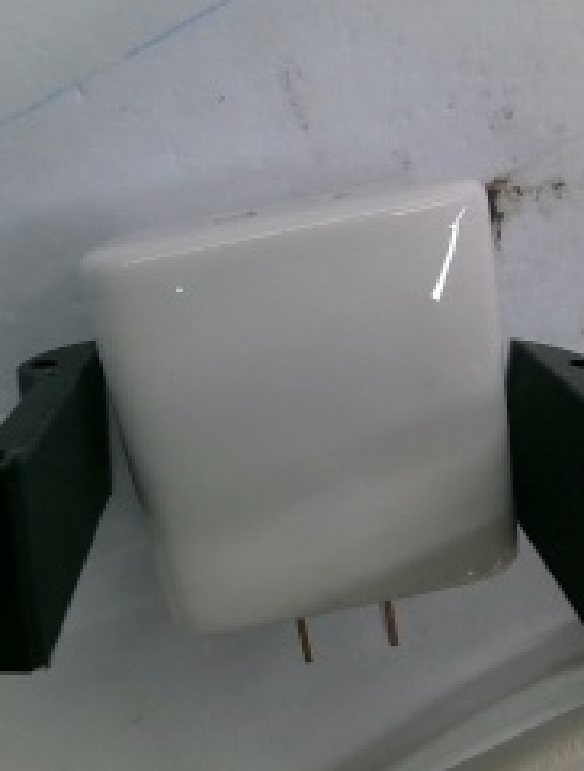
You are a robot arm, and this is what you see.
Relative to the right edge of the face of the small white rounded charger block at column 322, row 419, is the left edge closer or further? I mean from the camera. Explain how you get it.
Normal (right, down, forward): [0.12, 0.26, -0.96]
Result: Closer

